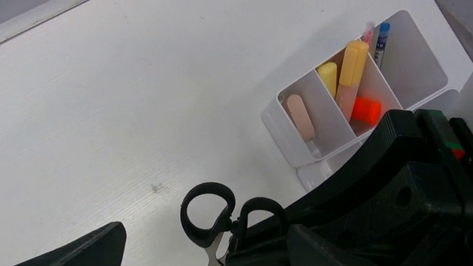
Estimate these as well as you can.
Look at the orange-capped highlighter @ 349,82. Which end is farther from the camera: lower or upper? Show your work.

Ends: upper 357,40; lower 343,120
Axis, lower to upper (right, down, forward): x=-0.08, y=-0.83, z=-0.54
Result: Lower

